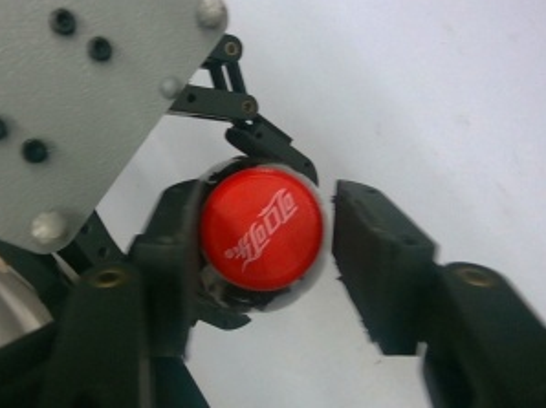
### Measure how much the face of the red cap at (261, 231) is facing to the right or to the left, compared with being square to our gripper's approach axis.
right by 2 deg

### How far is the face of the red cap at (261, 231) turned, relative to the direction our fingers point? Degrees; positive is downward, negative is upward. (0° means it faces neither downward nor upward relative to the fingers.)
-19

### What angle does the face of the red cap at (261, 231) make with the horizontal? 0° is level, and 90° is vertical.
8 deg

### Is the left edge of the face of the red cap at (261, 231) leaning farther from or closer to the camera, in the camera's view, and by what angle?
closer by 6 deg

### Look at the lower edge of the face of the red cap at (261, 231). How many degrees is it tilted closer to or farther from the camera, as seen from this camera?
farther by 4 deg

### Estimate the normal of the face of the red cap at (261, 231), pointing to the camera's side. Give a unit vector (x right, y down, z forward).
x=0.13, y=0.00, z=-0.99

